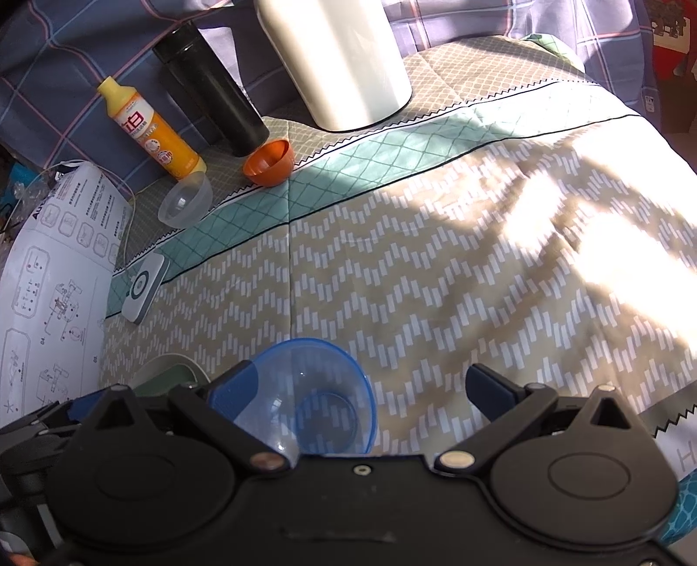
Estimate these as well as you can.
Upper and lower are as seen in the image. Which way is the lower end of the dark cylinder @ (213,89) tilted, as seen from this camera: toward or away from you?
away
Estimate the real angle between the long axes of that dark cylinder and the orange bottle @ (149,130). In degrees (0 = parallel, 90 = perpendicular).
3°
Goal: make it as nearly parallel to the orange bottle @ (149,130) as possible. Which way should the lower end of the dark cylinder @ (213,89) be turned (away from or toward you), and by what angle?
turn it 3° toward me
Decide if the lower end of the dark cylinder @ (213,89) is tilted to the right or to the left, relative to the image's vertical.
right
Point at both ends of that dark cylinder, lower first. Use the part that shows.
(257,148) and (170,32)
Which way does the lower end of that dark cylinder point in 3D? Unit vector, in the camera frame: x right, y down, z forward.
x=0.34, y=0.43, z=0.83
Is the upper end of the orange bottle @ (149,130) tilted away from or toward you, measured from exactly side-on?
toward
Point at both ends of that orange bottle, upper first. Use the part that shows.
(102,82) and (198,179)
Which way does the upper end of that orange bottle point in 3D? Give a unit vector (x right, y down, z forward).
x=-0.39, y=-0.44, z=-0.81
